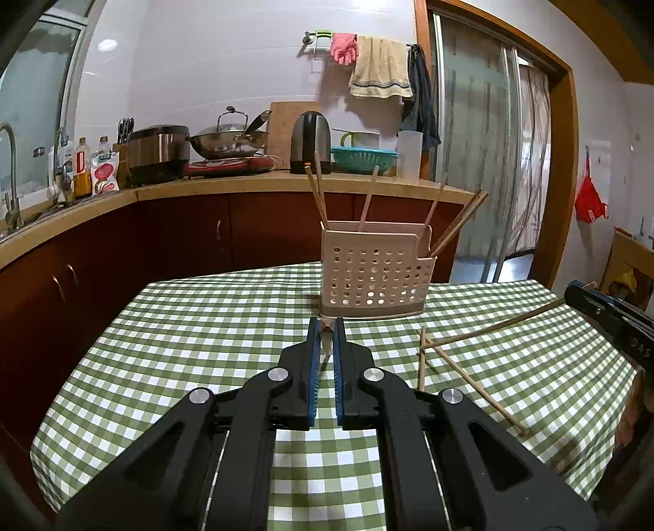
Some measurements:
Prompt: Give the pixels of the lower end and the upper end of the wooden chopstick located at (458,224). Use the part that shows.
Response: (429,257) and (486,191)

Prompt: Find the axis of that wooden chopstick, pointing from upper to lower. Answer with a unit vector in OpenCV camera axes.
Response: [-0.29, 0.57, 0.77]

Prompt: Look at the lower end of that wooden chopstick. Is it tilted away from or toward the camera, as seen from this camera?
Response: away

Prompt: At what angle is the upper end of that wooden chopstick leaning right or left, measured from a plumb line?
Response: right by 28°

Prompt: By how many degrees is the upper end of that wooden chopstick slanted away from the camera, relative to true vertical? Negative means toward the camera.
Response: -18

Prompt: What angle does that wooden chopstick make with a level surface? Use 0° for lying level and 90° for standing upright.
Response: 58°

